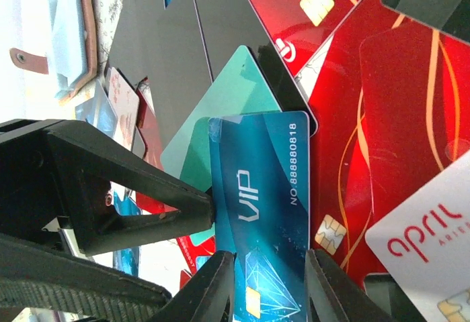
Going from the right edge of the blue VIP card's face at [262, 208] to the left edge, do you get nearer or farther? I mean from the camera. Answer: Farther
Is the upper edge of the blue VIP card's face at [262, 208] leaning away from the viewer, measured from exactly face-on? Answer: No
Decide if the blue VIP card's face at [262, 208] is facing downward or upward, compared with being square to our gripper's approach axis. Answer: Up
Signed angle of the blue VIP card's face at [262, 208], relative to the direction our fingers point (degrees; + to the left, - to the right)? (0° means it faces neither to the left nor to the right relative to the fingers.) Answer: 42
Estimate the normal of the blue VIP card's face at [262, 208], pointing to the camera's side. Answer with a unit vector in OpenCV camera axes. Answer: x=-0.76, y=0.09, z=-0.65
